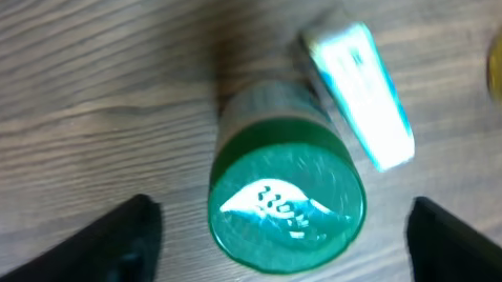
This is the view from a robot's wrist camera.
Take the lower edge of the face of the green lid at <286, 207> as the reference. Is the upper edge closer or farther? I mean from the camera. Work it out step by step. Normal (right, down, forward): x=-0.02, y=0.38, z=-0.93
Result: Closer.
